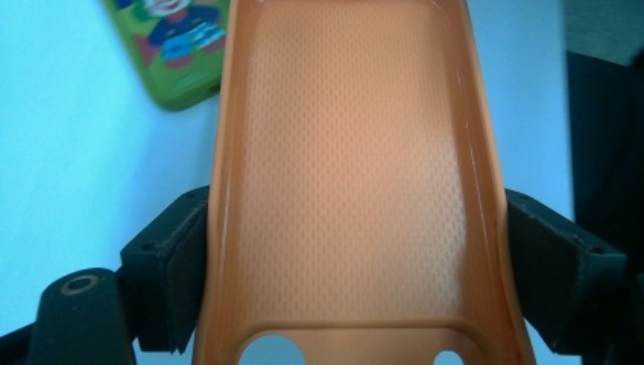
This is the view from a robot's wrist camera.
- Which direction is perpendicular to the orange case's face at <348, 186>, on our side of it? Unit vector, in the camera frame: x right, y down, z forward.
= x=0.03, y=-0.33, z=-0.95
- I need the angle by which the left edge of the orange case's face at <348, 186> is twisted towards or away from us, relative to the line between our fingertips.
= towards us by 2 degrees
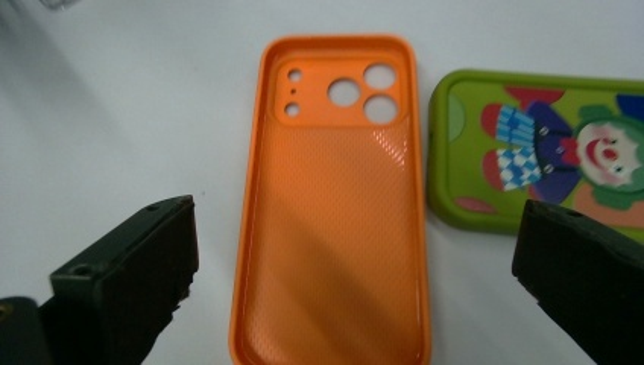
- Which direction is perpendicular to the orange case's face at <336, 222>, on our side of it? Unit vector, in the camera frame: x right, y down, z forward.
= x=-0.08, y=-0.34, z=-0.94
